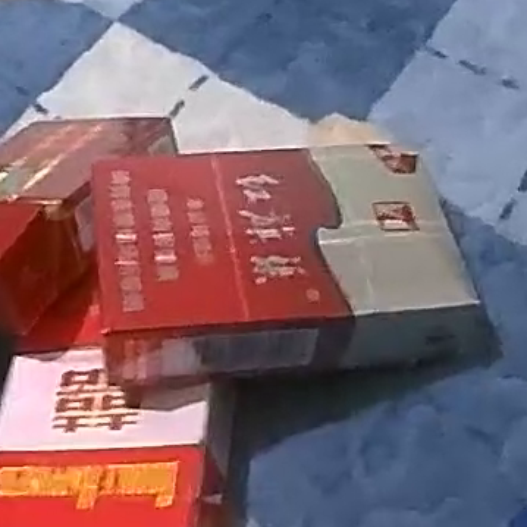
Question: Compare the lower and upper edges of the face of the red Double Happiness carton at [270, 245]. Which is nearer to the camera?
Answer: the lower edge

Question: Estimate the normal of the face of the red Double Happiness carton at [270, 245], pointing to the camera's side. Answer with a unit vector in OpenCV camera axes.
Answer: x=0.06, y=-0.75, z=-0.66

